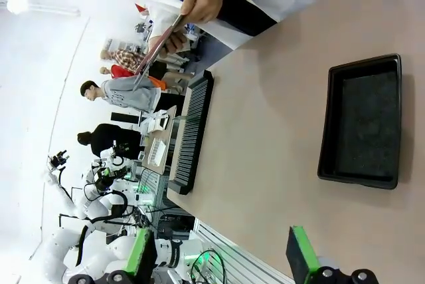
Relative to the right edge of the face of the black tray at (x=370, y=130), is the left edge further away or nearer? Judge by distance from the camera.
Further away.

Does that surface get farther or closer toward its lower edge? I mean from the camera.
Closer.

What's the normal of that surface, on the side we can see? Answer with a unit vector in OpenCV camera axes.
[-0.89, -0.23, -0.39]

